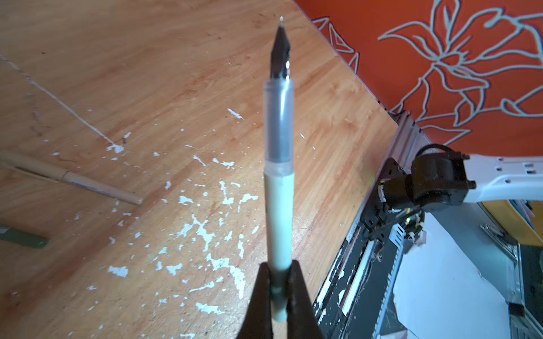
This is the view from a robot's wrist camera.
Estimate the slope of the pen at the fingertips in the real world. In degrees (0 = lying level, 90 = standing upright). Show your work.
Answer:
Ends: upper 277,17; lower 281,321
Axis, lower to upper (right, down, forward): [-0.03, -0.94, -0.35]
Up: [0.38, -0.30, -0.87]
Result: 35 degrees.
